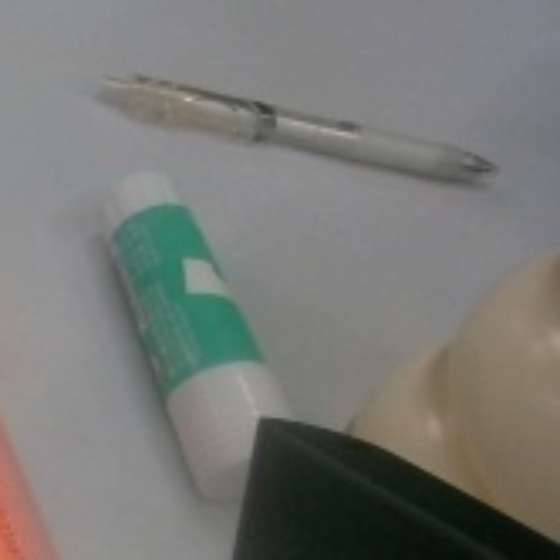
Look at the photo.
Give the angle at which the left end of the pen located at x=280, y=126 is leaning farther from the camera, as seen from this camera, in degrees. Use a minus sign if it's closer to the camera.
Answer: -24
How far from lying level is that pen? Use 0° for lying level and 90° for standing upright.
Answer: 0 deg
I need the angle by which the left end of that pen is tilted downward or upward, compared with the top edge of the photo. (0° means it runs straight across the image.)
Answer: Upward by 12 deg
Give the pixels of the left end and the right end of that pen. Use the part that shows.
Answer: x=103, y=87 and x=492, y=172
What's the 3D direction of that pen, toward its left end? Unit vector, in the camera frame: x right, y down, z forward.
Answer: x=-0.85, y=-0.25, z=-0.45
